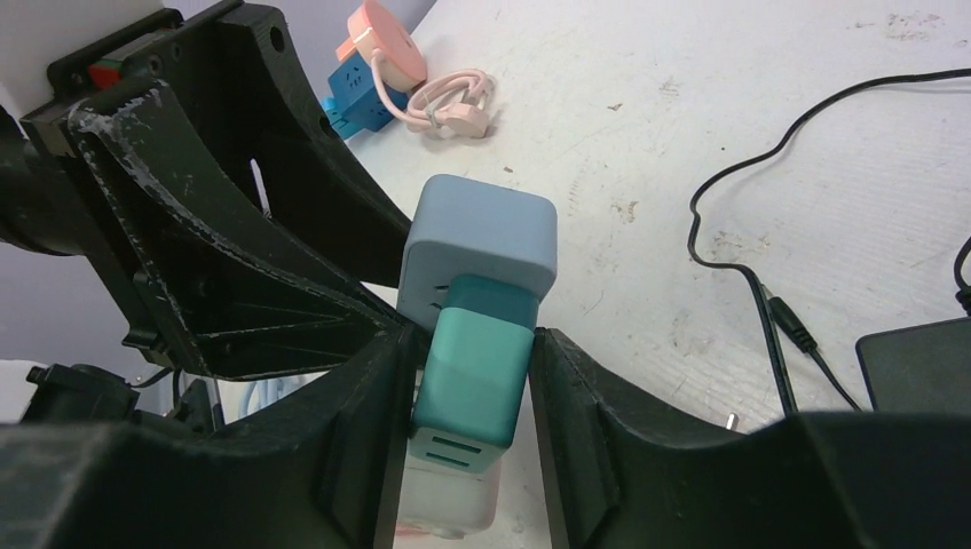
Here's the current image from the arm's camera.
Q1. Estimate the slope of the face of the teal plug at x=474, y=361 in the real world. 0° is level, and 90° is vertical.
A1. 45 degrees

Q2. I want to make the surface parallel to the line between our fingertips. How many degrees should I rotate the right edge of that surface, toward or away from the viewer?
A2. turn it toward the viewer by 7 degrees

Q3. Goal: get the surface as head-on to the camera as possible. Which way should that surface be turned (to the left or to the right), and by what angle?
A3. turn it left by 7 degrees

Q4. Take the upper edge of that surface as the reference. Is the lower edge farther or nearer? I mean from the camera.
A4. nearer

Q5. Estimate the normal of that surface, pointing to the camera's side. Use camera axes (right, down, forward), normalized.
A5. x=0.13, y=-0.47, z=-0.87

